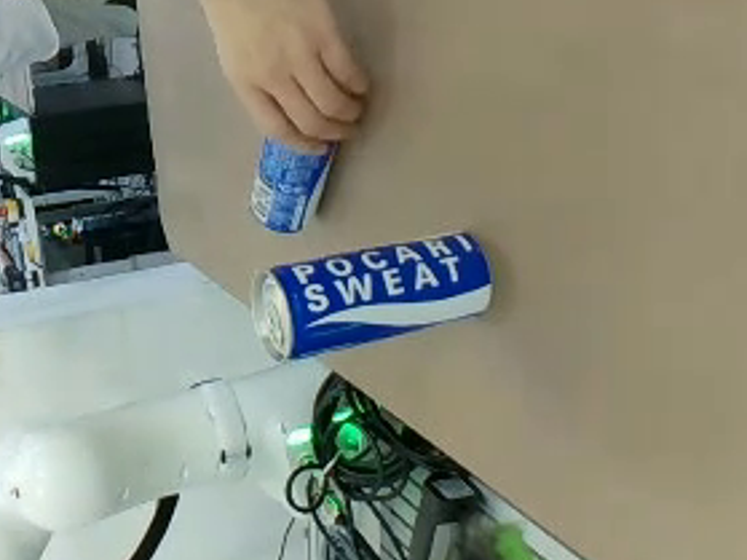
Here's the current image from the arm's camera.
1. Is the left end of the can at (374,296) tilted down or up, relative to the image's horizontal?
Down.
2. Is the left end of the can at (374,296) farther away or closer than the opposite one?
Closer.
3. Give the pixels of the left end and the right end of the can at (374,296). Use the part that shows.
(255,318) and (493,274)
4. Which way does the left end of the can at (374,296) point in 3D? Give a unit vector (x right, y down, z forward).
[-0.90, 0.16, -0.41]
